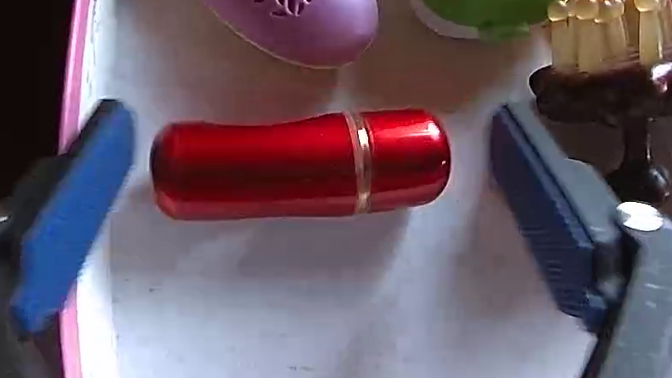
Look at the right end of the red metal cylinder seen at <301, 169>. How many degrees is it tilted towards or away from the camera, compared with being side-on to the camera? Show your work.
Ends: right <451, 153>; left <150, 174>
Axis, left to right (right, down, forward): x=0.98, y=-0.09, z=0.15
Result: 5° away from the camera
